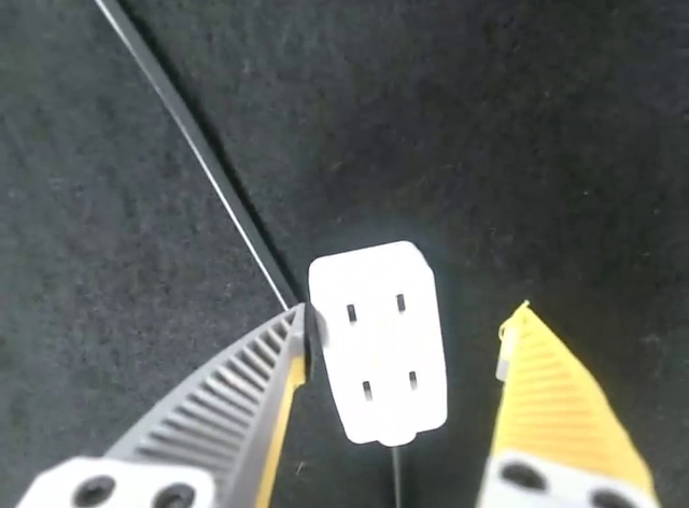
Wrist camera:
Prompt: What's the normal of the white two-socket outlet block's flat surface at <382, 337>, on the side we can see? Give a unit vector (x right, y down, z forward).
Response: (0.06, 0.38, -0.92)

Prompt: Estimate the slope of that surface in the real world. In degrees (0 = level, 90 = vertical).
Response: 6°

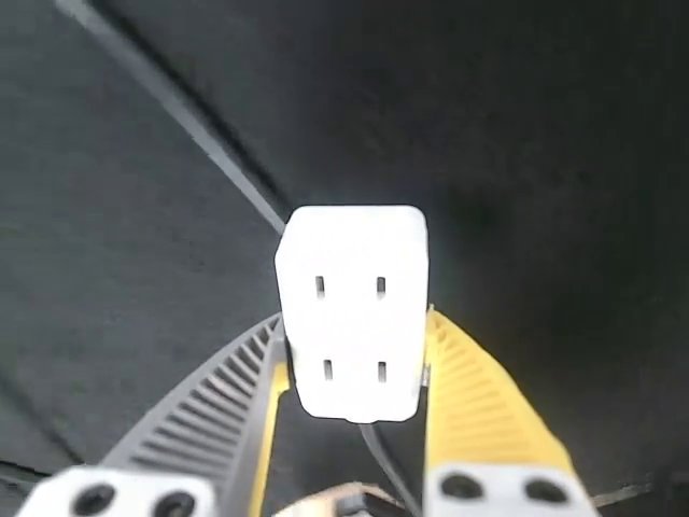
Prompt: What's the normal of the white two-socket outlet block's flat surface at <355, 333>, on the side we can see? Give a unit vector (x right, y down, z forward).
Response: (-0.04, 0.55, -0.84)

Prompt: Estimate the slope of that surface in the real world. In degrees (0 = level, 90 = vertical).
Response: 7°

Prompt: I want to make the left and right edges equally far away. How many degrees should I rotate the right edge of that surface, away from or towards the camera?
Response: turn it away from the camera by 2°

